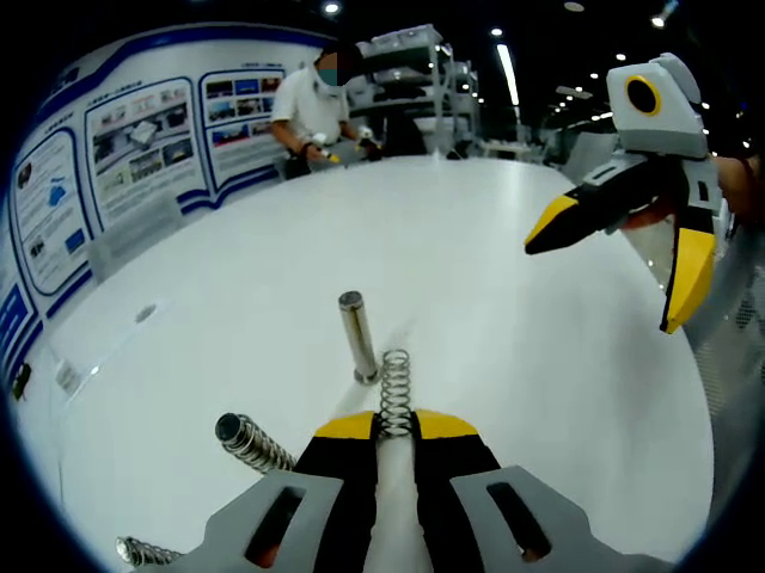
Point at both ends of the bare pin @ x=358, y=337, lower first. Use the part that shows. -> x=369, y=383 and x=348, y=291
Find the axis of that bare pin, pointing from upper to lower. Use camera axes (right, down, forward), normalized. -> x=0.09, y=0.82, z=0.57
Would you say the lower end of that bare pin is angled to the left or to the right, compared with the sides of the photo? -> Right.
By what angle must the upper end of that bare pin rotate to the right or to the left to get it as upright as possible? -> 0 degrees.
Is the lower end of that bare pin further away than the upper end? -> Yes.
